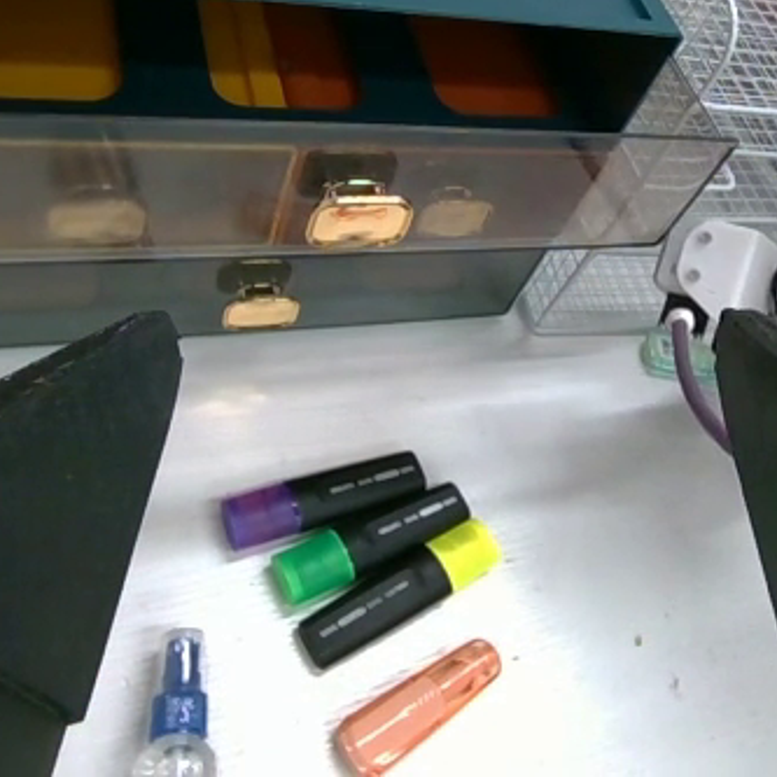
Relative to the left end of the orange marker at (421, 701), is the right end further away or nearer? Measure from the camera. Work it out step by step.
Ends: right (496, 652); left (342, 753)
Axis, left to right (right, down, forward): [0.81, -0.31, 0.50]
Result: Further away.
